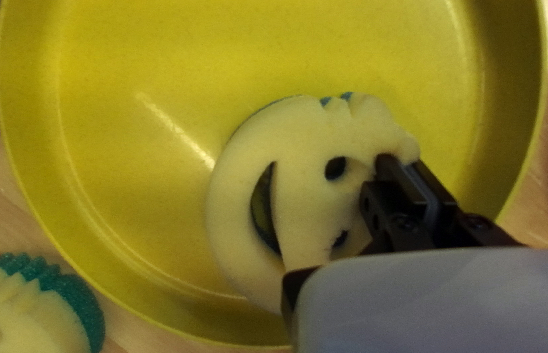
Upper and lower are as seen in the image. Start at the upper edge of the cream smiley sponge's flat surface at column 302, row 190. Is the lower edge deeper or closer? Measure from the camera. Deeper
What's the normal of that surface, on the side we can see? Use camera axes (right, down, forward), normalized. [-0.07, 0.22, -0.97]
